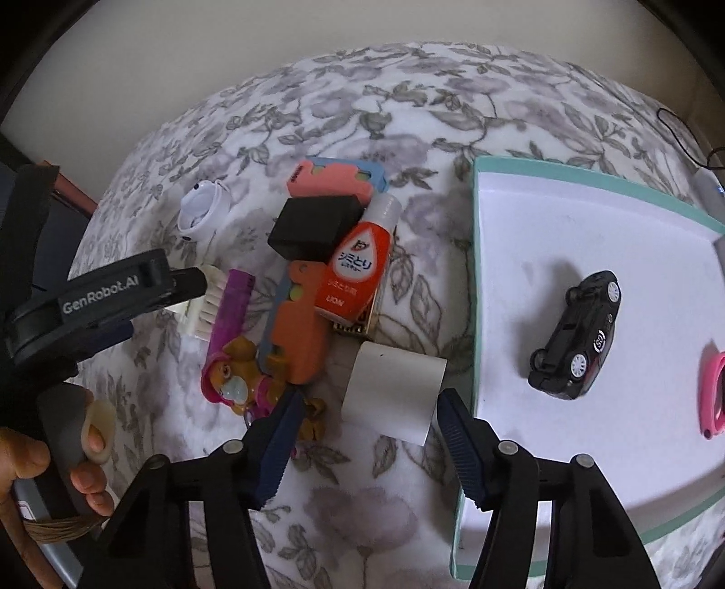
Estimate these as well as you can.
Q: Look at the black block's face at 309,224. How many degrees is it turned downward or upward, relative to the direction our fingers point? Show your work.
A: Normal (right, down, forward): [-0.33, -0.35, -0.88]
Fingers: [0.02, -0.17, 0.99]
Result: 31° up
